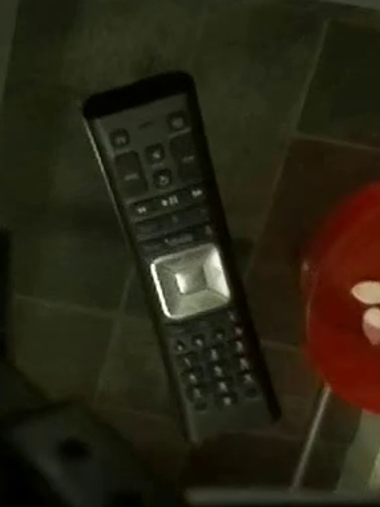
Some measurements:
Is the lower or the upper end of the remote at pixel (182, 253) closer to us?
upper
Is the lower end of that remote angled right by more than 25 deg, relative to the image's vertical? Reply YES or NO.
NO
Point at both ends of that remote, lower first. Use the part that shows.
(230, 433) and (136, 81)
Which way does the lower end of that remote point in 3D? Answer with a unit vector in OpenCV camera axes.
[0.23, 0.89, 0.40]
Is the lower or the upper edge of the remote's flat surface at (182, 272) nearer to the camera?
upper
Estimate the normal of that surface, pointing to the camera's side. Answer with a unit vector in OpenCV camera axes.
[0.16, 0.38, -0.91]
